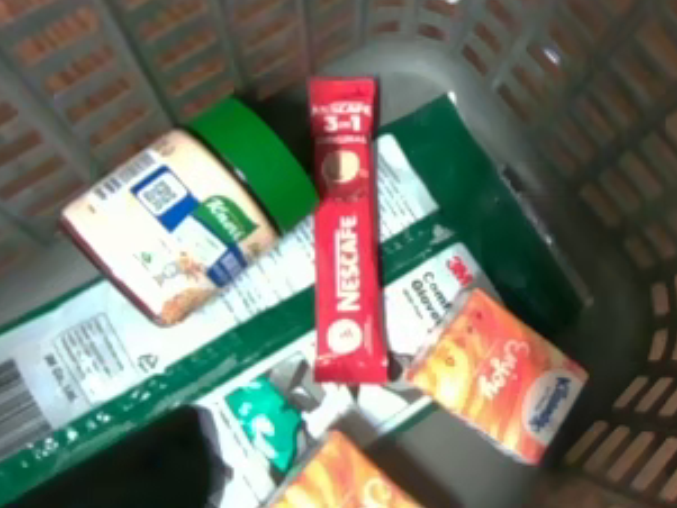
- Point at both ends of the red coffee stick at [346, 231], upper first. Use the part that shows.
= [347, 79] and [347, 386]
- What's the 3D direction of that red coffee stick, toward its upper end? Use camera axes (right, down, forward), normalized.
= [-0.01, -0.96, 0.27]
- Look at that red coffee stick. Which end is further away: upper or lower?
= The upper end.
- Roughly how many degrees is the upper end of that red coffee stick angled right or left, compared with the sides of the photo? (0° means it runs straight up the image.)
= 0°.
